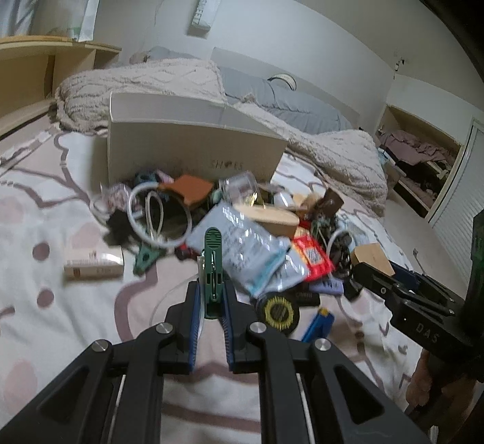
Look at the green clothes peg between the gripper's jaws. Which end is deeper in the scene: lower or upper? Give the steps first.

Ends: lower (213, 319); upper (211, 227)
Axis, upper to lower (right, down, forward): x=0.09, y=0.85, z=-0.53
Result: Upper

